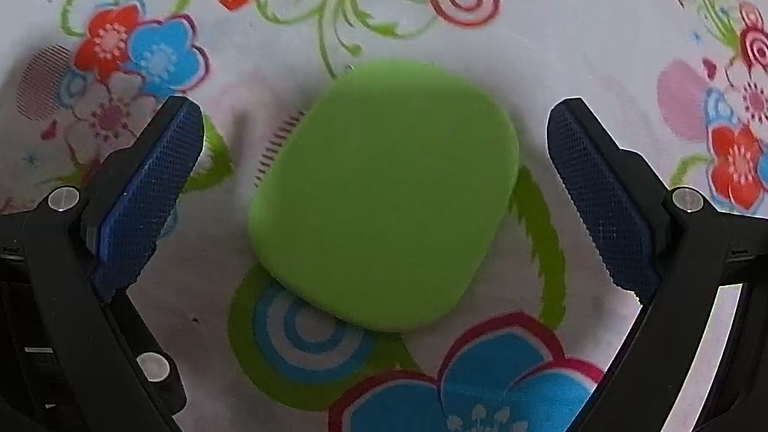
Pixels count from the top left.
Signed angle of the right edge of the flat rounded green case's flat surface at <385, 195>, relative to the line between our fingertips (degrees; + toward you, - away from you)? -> 1
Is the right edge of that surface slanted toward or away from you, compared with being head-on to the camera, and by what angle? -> 1° away from me
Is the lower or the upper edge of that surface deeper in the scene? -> the upper edge
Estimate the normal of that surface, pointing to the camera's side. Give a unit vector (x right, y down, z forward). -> (0.01, -0.20, -0.98)
